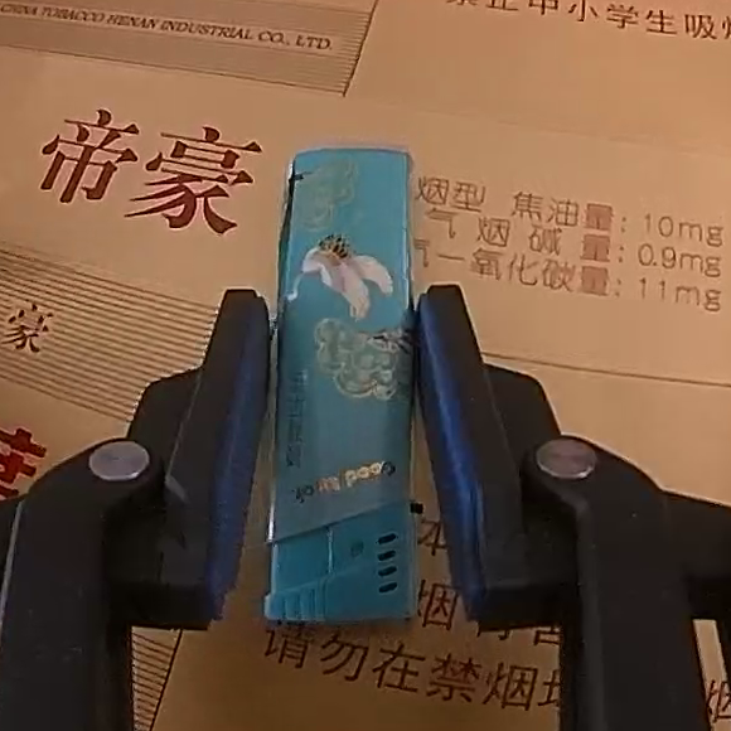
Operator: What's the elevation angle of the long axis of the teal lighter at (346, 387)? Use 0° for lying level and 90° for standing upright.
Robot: 6 degrees
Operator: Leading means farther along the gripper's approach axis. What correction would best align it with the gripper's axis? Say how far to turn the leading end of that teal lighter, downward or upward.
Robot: Turn it downward by 43 degrees
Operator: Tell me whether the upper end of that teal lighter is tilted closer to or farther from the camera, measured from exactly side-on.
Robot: Farther from the camera
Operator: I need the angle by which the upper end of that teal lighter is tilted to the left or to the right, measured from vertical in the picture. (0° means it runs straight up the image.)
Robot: To the right by 1 degree
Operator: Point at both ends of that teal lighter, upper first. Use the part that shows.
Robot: (348, 149) and (343, 622)
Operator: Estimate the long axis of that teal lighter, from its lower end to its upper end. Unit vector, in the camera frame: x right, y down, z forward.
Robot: x=0.00, y=-0.97, z=0.22
